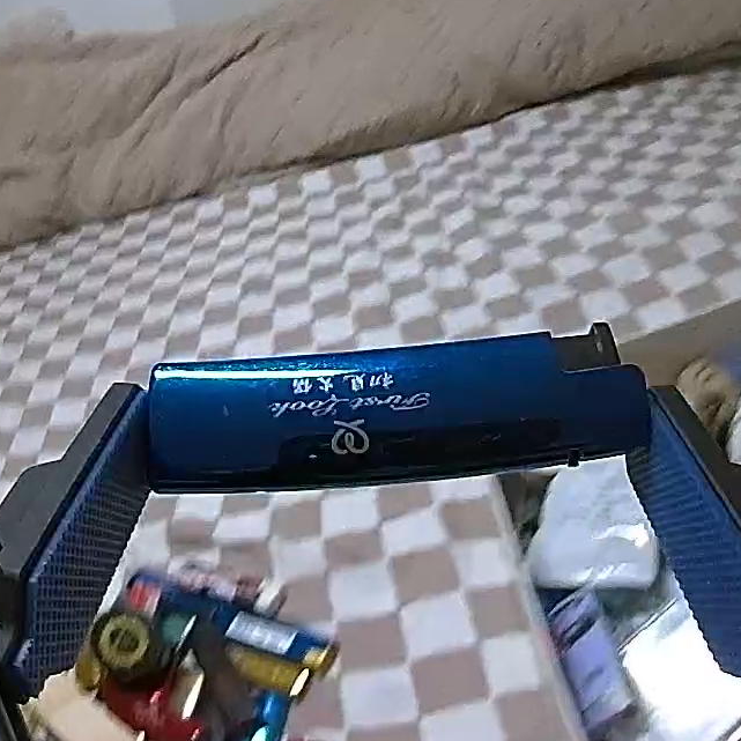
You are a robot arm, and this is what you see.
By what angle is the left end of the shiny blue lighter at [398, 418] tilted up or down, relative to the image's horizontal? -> Down by 5°.
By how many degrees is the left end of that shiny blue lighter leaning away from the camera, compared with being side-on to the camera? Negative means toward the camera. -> 3
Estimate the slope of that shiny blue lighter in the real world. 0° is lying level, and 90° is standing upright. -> 7°.
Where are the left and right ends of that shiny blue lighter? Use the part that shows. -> [147, 432] and [648, 385]
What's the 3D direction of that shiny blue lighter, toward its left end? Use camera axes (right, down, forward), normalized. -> [-0.99, 0.09, 0.07]
